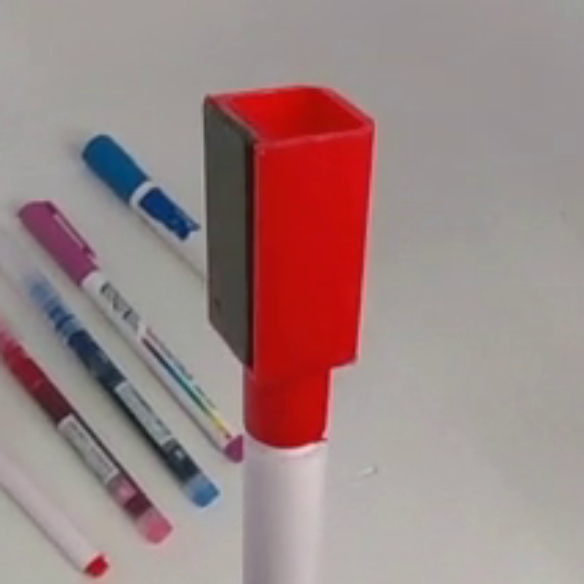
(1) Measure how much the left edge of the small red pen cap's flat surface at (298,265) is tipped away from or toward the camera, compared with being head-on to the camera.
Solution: 27° toward
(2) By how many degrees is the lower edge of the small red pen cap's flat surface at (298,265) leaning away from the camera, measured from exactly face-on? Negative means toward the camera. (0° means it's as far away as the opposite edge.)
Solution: 28
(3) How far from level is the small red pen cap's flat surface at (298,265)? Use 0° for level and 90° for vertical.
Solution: 63°
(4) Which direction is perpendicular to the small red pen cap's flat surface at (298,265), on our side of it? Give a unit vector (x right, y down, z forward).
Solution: (0.40, 0.44, -0.80)
